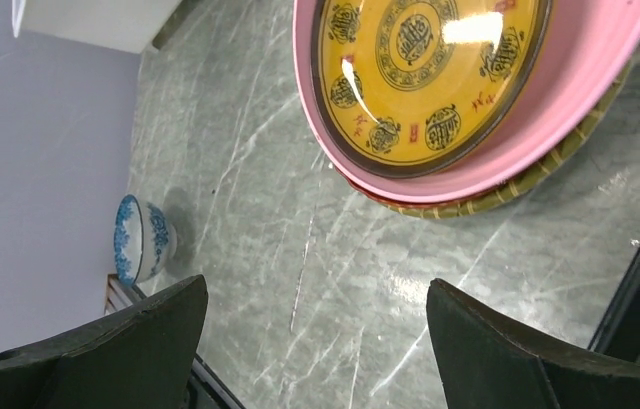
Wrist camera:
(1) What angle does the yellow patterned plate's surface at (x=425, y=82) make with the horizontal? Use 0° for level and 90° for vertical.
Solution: 8°
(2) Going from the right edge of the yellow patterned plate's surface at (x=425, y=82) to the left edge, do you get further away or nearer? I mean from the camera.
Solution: further away
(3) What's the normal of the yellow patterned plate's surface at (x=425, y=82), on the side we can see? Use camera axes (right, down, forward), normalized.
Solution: x=-0.77, y=0.06, z=-0.64
